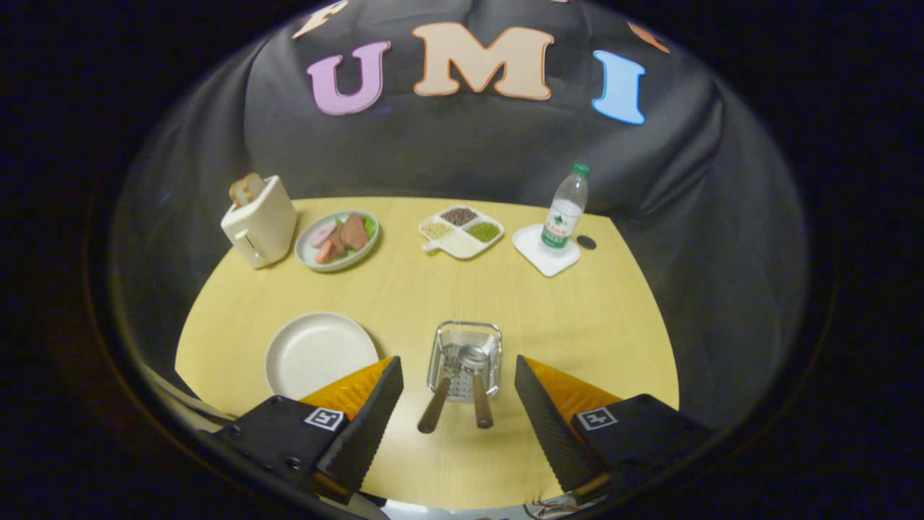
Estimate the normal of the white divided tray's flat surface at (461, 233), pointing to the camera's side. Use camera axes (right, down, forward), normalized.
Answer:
[0.02, -0.65, -0.76]
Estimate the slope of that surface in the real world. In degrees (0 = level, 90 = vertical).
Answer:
1 deg
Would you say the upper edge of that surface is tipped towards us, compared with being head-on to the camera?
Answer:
no
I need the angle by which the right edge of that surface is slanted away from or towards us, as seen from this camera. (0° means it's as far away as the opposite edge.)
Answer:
away by 2 deg
